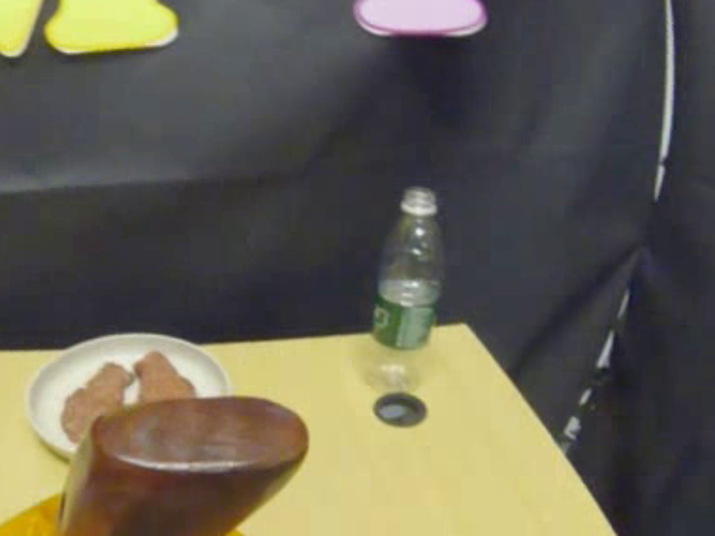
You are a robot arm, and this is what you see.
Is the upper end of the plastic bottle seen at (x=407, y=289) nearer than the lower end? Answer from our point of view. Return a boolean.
true

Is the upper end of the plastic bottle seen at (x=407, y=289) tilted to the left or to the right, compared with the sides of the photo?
right

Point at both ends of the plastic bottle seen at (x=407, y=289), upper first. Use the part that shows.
(x=420, y=187) and (x=387, y=391)

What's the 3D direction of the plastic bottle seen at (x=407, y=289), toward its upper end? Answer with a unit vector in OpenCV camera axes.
x=0.11, y=-0.96, z=-0.25

